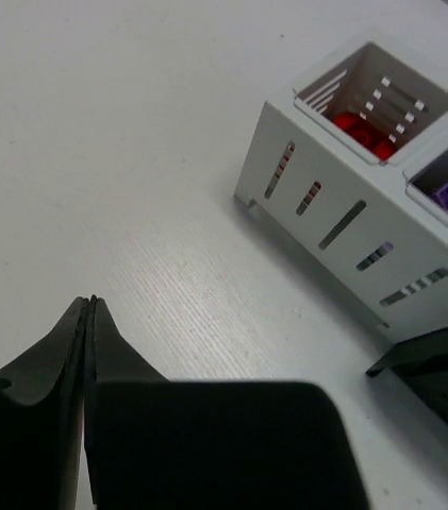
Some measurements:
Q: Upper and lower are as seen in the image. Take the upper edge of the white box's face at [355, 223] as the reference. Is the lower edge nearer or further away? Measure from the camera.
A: Further away.
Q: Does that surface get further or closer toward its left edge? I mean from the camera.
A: Further.
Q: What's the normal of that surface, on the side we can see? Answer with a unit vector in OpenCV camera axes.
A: [-0.73, 0.59, -0.36]
